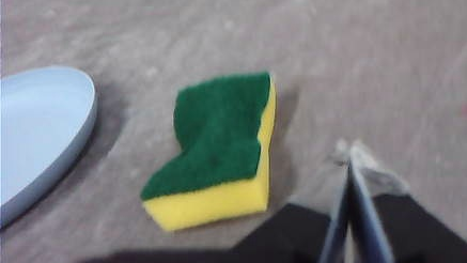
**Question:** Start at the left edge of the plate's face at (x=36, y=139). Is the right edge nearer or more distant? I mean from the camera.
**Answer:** nearer

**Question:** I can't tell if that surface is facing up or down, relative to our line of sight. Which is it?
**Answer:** up

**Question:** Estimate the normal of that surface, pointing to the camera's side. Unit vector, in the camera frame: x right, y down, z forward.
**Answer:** x=-0.39, y=-0.70, z=-0.60

